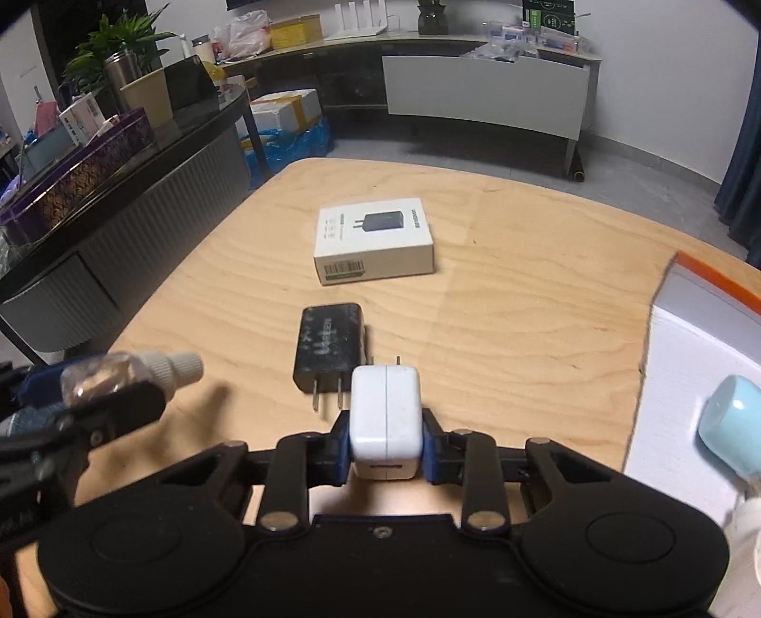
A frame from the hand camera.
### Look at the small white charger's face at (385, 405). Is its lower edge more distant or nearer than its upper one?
Nearer.

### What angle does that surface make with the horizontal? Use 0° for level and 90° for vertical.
6°.

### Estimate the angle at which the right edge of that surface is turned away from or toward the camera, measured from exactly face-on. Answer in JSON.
{"direction": "none", "degrees": 0}

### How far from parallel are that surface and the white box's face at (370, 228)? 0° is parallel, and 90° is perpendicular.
5°.

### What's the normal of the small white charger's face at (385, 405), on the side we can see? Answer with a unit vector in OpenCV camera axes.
x=-0.01, y=-0.67, z=-0.75

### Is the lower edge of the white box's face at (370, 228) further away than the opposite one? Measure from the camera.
No.

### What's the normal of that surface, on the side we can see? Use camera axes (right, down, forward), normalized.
x=-0.10, y=-0.64, z=-0.76

